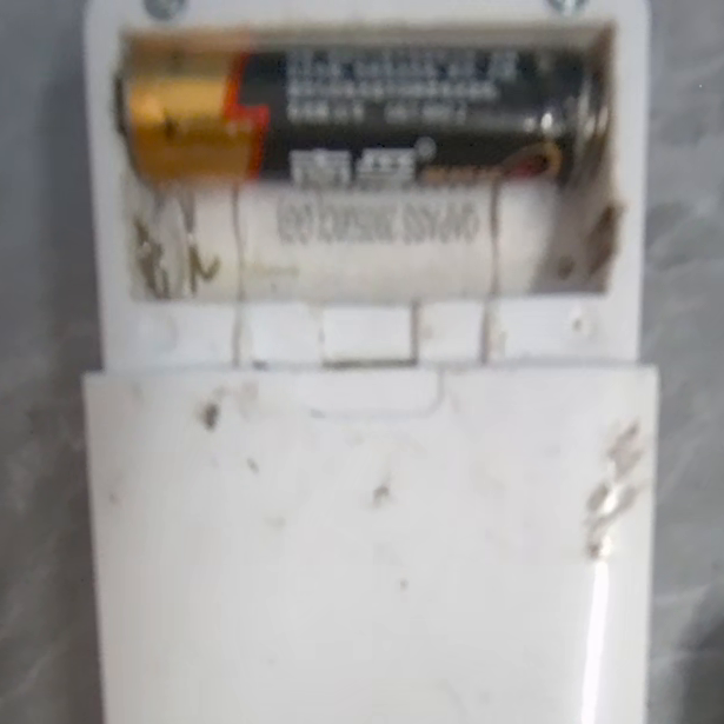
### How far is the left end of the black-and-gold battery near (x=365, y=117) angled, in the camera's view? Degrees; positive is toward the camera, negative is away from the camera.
-2

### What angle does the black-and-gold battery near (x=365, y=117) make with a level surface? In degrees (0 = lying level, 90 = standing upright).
5°

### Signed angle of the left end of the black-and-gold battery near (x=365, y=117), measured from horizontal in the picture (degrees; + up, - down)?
-2

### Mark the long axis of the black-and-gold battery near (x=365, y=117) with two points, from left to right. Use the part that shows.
(x=119, y=124) and (x=610, y=110)

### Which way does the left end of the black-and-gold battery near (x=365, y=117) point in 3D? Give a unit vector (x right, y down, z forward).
[-1.00, 0.02, 0.04]

